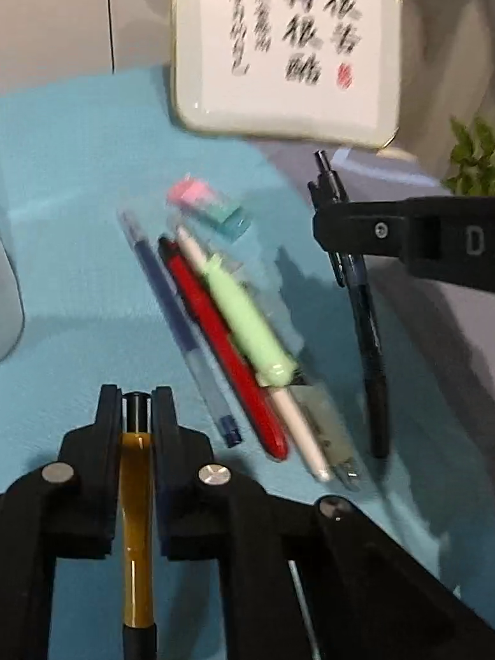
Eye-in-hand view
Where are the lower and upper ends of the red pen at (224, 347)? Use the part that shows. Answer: (283, 459) and (160, 237)
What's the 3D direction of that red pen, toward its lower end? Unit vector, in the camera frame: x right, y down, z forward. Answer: [0.49, 0.80, -0.34]
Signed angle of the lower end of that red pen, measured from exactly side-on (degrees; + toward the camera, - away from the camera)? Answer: 22
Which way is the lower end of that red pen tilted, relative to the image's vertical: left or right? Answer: Right
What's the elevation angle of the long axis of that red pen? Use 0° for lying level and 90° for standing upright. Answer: 1°
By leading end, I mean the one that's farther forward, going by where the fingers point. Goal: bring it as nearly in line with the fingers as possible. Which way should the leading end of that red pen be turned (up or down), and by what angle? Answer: Turn it 40° down
